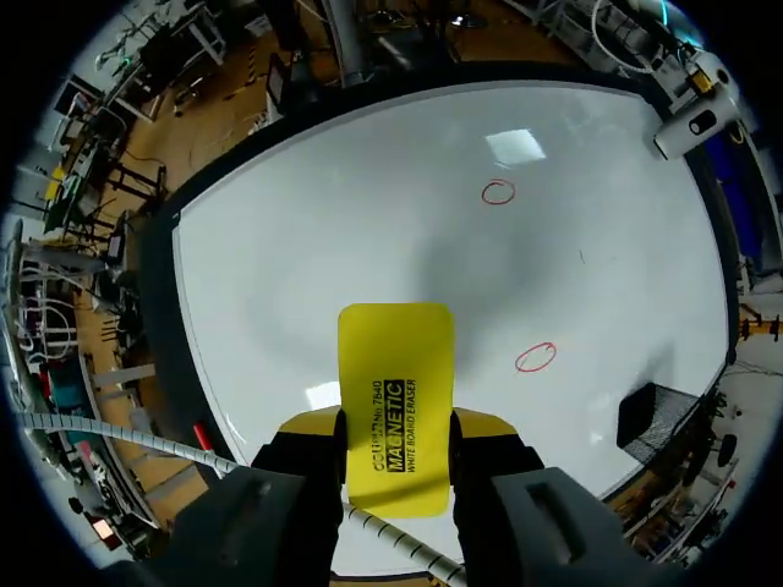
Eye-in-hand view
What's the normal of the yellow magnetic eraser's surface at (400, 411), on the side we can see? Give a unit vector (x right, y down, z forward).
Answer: x=-0.05, y=-0.16, z=-0.99
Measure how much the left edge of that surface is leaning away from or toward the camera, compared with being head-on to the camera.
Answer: away from the camera by 1°
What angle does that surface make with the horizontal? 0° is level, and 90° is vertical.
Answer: 7°
